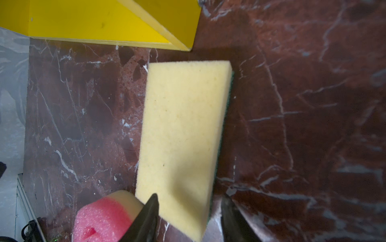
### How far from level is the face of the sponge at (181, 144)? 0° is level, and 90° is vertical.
1°

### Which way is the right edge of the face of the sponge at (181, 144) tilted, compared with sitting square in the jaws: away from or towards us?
towards

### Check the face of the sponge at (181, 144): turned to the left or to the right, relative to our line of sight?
left

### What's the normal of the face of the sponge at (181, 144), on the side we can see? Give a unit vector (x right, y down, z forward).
x=-0.46, y=0.02, z=-0.89

